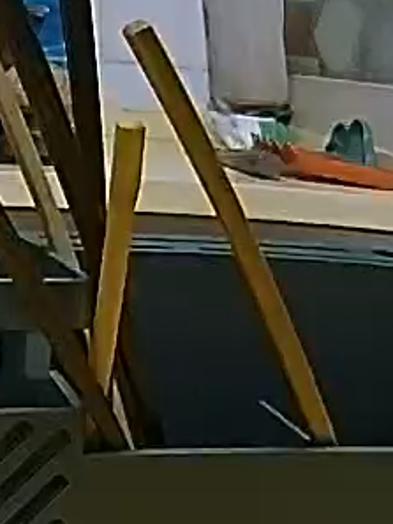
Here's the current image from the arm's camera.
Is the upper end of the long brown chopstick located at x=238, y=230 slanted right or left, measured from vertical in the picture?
Left.
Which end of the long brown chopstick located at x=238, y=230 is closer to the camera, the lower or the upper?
The upper end.
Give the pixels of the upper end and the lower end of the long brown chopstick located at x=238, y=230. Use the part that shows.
x=134, y=23 and x=325, y=445
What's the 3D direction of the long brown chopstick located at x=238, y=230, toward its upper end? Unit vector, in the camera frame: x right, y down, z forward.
(-0.34, -0.72, -0.60)
